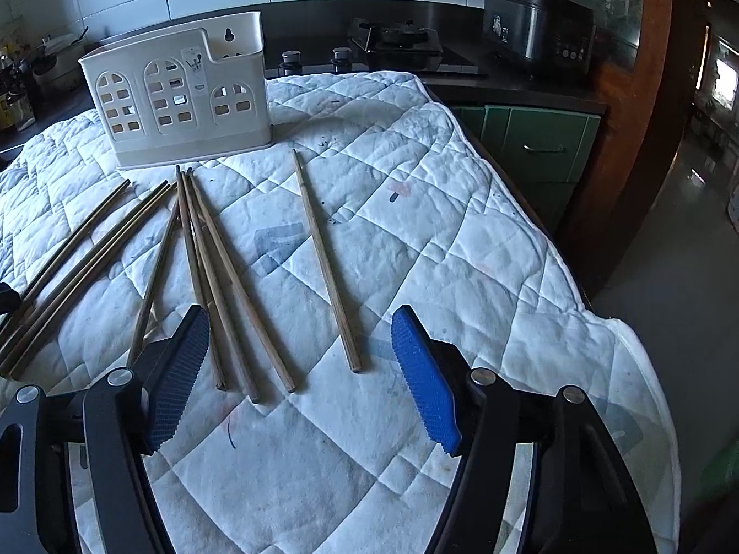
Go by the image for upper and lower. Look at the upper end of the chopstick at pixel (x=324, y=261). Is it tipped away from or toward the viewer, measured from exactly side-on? away
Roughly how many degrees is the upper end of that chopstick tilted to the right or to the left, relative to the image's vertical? left by 16 degrees
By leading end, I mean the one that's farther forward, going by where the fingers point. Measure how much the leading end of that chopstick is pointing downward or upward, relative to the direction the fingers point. up by 27 degrees
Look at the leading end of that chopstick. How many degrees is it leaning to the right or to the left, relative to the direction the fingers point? left by 10 degrees
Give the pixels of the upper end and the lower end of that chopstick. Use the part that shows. (x=291, y=150) and (x=356, y=372)
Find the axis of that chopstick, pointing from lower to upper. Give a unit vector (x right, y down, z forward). x=-0.30, y=-0.75, z=0.58
